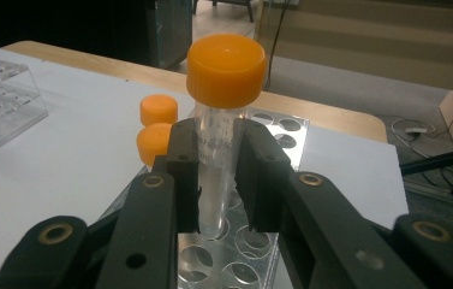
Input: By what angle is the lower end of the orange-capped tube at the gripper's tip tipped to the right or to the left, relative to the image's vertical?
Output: To the left by 5°
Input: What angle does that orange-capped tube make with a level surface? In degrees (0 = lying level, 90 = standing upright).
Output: 80°
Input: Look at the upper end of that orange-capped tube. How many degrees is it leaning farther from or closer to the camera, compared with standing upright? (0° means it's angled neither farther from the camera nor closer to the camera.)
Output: Closer to the camera by 10°
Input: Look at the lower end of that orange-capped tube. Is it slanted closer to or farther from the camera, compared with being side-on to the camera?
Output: Farther from the camera
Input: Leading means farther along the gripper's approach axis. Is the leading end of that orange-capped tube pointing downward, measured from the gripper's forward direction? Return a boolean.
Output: True
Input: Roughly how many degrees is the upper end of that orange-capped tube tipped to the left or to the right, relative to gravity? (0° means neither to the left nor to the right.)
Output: 0°
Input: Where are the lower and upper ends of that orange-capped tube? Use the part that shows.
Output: column 209, row 239 and column 228, row 34
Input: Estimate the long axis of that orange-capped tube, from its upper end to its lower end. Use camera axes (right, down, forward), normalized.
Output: x=-0.08, y=0.65, z=0.76
